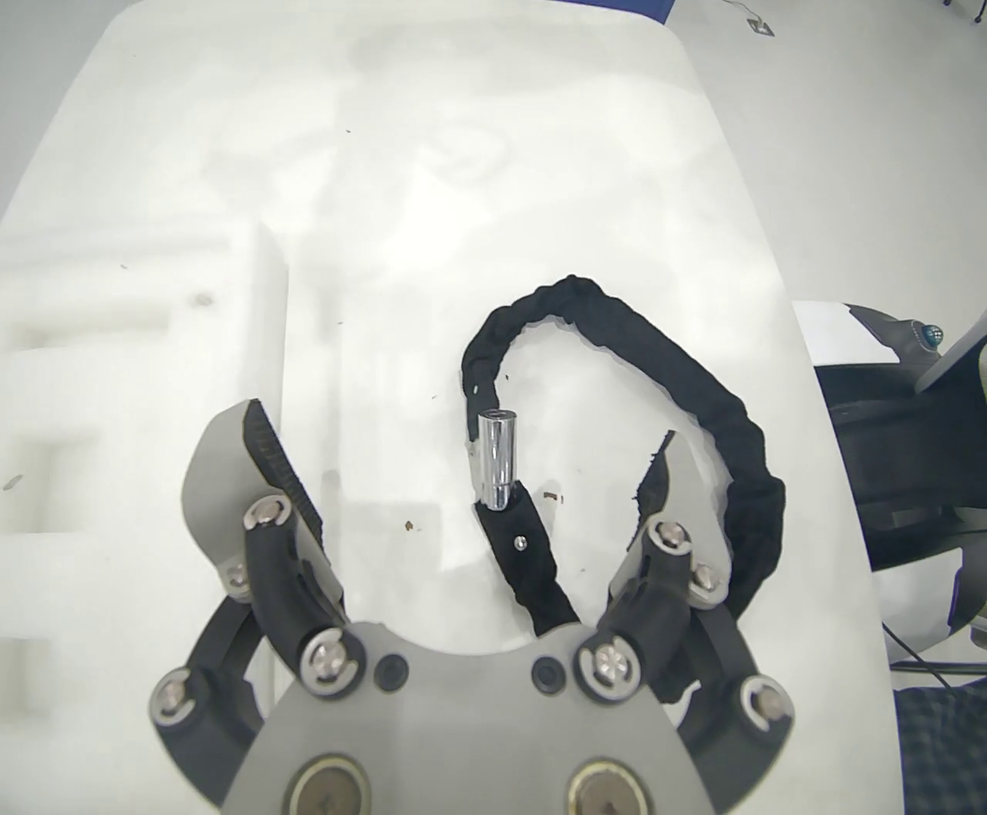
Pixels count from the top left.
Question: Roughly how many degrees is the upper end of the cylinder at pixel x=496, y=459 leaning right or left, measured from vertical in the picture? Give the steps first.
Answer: Ends: upper x=496, y=409; lower x=496, y=511
Result: 0°

